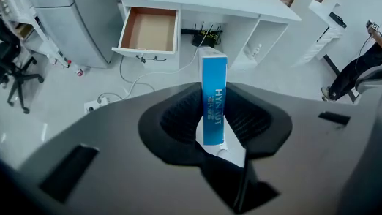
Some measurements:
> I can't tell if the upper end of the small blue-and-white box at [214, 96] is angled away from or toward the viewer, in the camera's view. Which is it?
toward the viewer
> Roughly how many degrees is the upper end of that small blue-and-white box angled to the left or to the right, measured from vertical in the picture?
1° to the right
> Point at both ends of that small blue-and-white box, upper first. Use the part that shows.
[214, 50] and [213, 146]
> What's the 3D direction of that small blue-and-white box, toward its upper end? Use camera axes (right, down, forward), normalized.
(-0.04, -0.82, -0.58)
